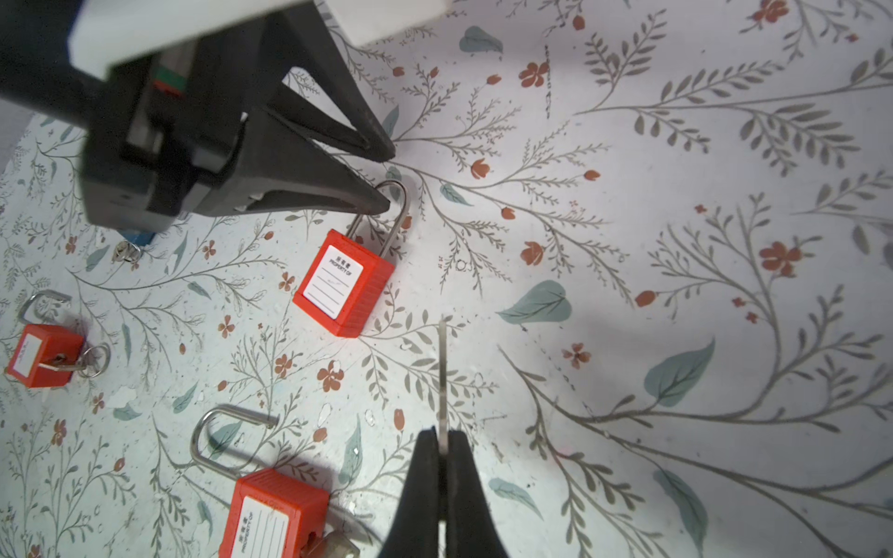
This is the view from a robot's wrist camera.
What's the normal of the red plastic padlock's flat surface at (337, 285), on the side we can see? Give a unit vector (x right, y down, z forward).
x=-0.29, y=-0.20, z=-0.93
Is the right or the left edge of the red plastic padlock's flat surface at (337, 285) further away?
the left edge
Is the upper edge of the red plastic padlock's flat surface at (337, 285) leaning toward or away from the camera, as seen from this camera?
away from the camera
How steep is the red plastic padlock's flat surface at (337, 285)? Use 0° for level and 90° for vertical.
1 degree
